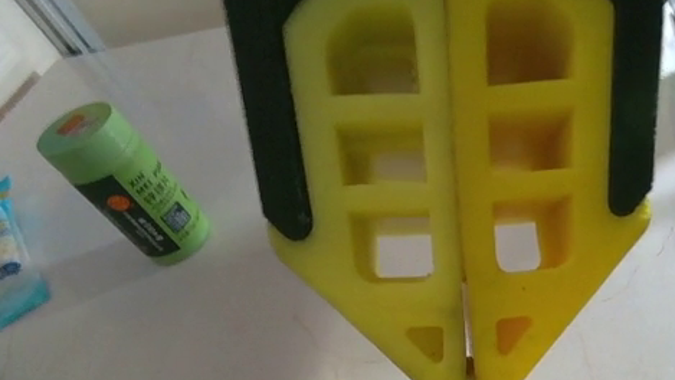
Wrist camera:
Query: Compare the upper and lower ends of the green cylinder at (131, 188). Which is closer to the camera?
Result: The upper end
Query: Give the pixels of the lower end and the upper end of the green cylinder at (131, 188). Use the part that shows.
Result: (192, 254) and (63, 115)
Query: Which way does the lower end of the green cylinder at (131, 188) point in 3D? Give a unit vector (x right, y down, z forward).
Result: [0.39, 0.71, 0.59]
